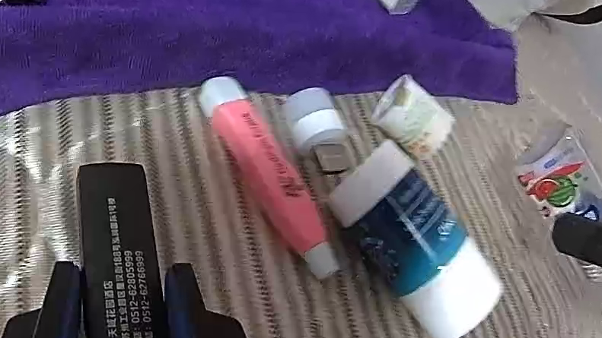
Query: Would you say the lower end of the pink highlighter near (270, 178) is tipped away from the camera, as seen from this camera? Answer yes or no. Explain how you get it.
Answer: Ends: lower (331, 276); upper (206, 81)
Axis, upper to lower (right, down, forward): [0.55, 0.81, -0.21]
Result: No.
